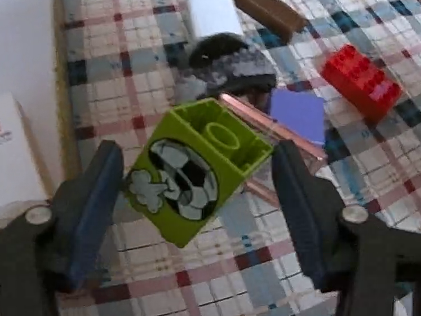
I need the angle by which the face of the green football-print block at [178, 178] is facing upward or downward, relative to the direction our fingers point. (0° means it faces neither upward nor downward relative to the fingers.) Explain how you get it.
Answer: Normal (right, down, forward): x=-0.41, y=0.23, z=-0.88
Fingers: x=-0.05, y=-0.52, z=0.85
Result: Up by 16°
